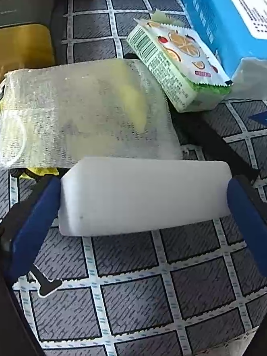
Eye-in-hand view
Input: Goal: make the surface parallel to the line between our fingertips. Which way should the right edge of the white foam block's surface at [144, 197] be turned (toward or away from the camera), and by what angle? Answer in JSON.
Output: {"turn": "toward", "degrees": 18}
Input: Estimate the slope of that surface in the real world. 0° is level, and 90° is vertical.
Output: 17 degrees
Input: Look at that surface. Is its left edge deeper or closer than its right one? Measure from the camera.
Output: Closer
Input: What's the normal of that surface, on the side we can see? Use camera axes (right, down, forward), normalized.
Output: [0.28, -0.03, -0.96]
